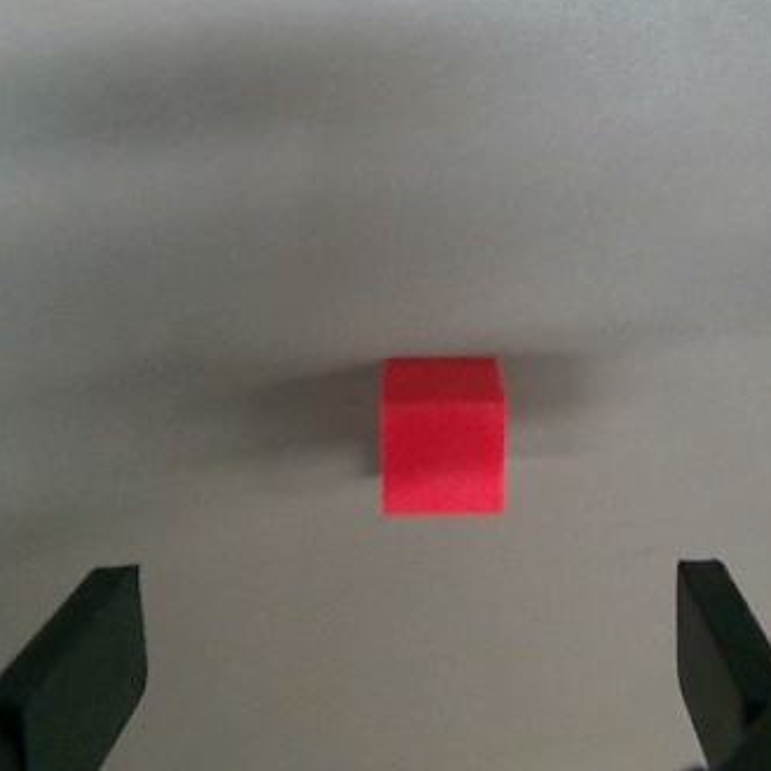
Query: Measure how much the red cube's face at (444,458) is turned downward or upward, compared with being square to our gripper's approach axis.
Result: 2° downward
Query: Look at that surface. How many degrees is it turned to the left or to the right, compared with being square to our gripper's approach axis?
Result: 3° to the right
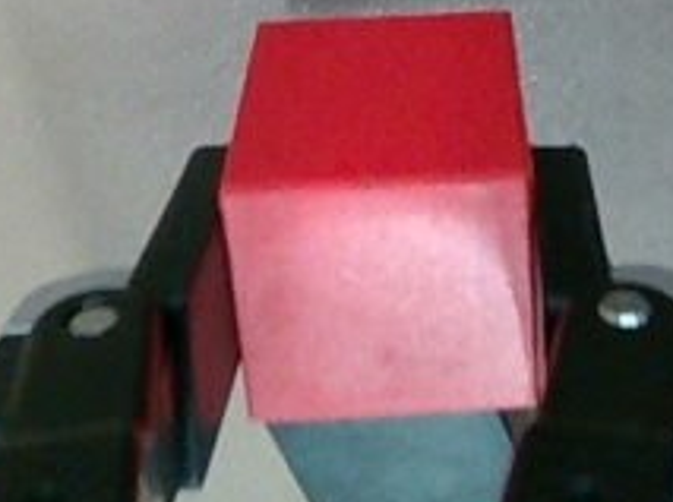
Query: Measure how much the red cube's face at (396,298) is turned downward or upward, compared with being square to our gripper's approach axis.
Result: 9° downward
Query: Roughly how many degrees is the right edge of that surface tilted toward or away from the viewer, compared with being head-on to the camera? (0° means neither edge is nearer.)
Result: 5° toward the viewer
